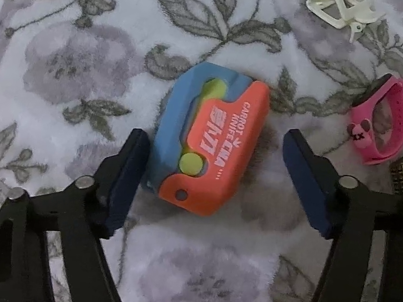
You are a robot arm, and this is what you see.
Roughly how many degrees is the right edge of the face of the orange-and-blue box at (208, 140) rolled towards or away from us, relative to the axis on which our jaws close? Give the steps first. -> Normal (right, down, forward): (0.01, -0.10, -1.00)
Line between the fingertips: (1.00, 0.01, -0.03)
Result: away by 2 degrees
